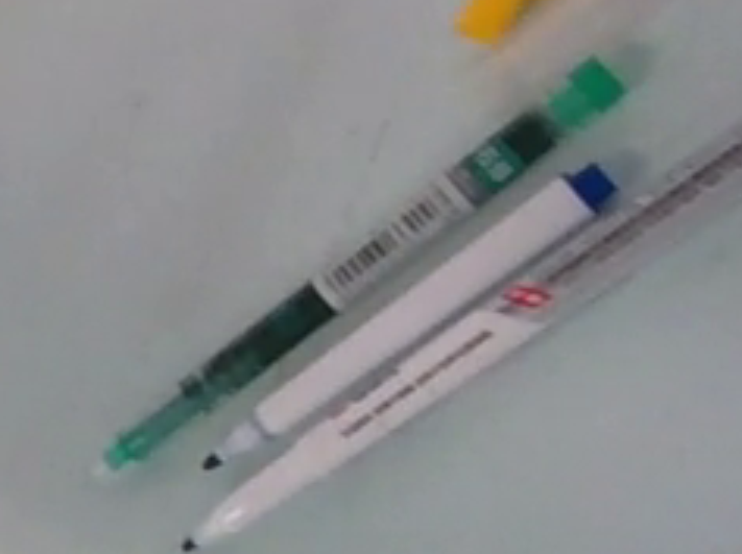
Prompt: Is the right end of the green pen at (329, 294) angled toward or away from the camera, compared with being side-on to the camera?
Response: toward

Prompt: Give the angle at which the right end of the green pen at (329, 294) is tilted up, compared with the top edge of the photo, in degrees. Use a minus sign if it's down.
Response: 37

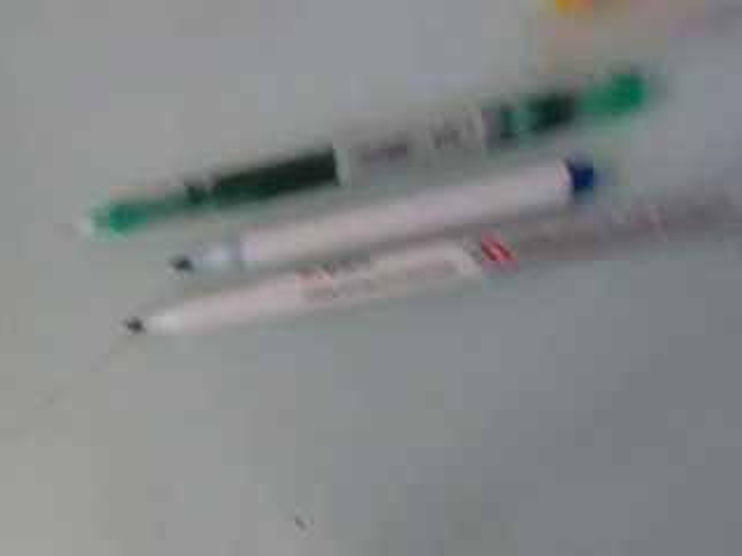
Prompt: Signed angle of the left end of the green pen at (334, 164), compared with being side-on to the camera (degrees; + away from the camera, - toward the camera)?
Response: -7

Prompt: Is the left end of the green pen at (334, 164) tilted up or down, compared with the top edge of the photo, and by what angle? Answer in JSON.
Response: {"direction": "down", "degrees": 13}

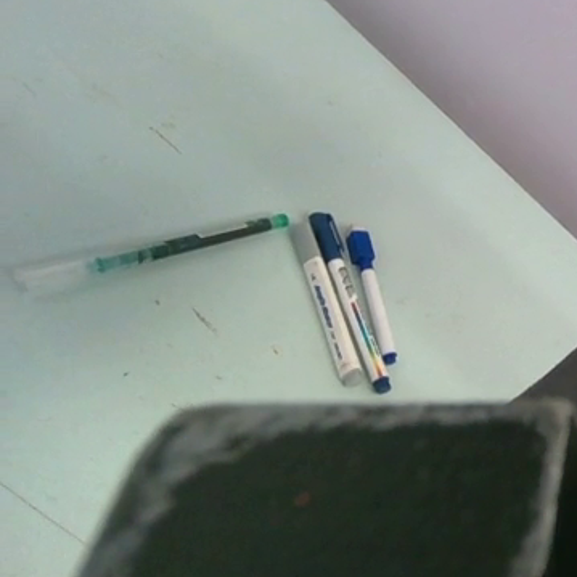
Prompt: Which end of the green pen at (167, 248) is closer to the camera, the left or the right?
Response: left

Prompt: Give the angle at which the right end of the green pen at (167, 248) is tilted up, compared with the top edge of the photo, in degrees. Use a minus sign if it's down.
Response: 13

